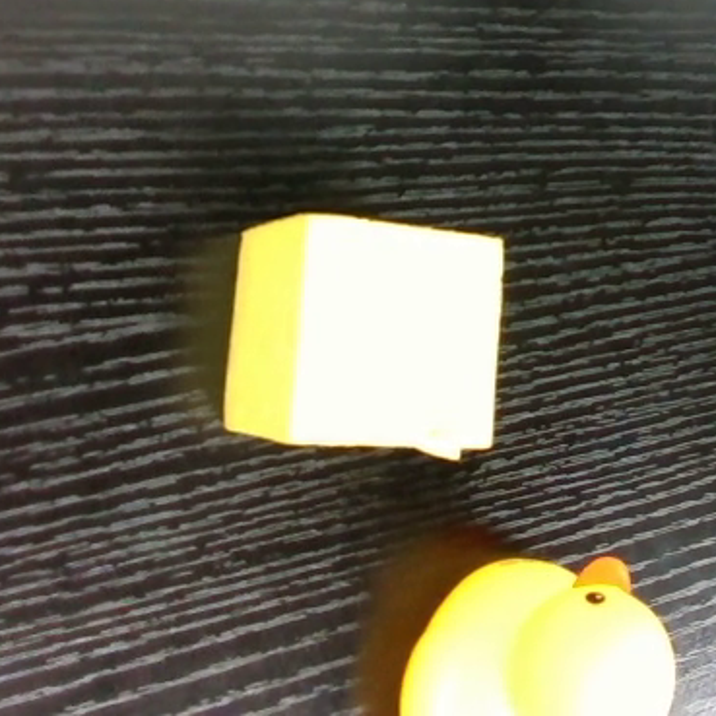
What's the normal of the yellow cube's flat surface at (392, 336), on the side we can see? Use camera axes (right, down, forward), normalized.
x=0.35, y=-0.03, z=-0.93
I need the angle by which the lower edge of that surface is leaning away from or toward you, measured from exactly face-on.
Toward me by 3°.
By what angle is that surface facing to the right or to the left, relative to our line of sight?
To the right by 22°.
